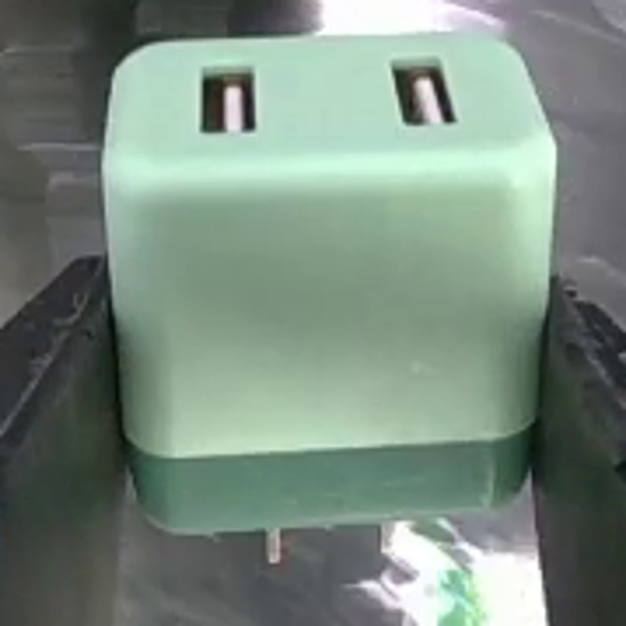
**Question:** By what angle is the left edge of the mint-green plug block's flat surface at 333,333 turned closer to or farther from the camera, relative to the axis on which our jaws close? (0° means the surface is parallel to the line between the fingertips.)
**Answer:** 4° closer to the camera

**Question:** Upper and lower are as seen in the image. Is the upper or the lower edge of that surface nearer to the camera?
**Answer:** the upper edge

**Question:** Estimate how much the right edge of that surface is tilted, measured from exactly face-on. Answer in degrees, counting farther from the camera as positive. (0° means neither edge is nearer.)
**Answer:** 3

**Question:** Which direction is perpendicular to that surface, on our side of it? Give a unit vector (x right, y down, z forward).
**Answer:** [0.03, 0.56, -0.83]

